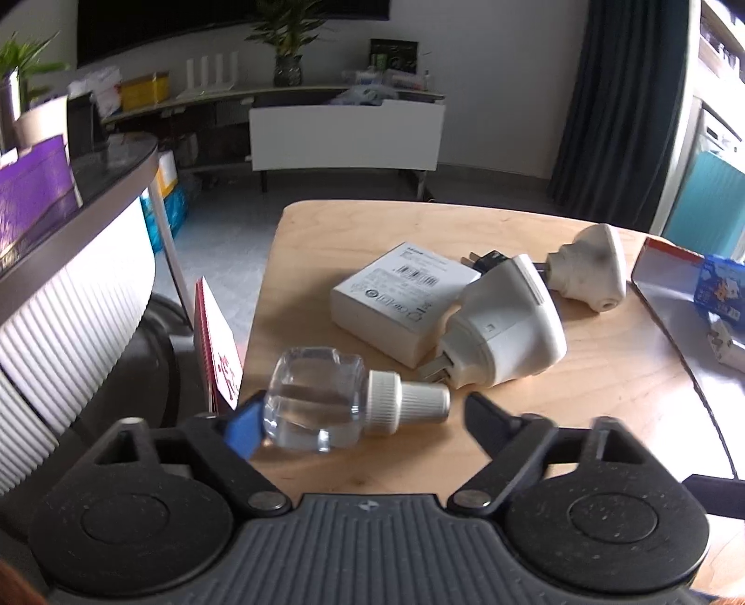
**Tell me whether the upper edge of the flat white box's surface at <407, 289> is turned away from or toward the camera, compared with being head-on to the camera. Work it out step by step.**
Normal (right, down, forward): (0.06, -0.78, -0.62)
Result: away from the camera

